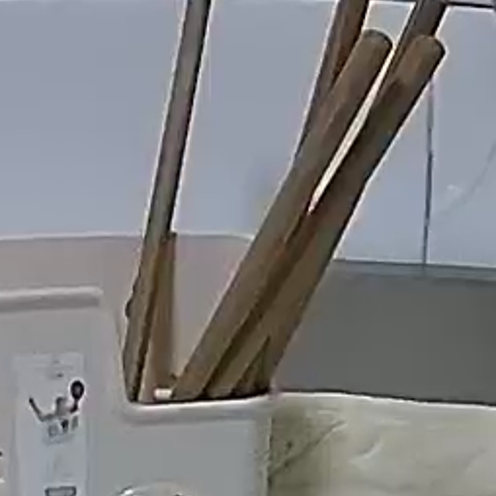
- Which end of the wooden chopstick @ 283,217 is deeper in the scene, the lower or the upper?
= the lower end
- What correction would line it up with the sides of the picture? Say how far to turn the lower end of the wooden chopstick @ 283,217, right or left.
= turn it 28° right
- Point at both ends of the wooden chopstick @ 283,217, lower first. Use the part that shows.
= 187,401 and 379,33
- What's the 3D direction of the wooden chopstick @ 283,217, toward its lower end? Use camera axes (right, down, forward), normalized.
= x=-0.38, y=0.74, z=0.55
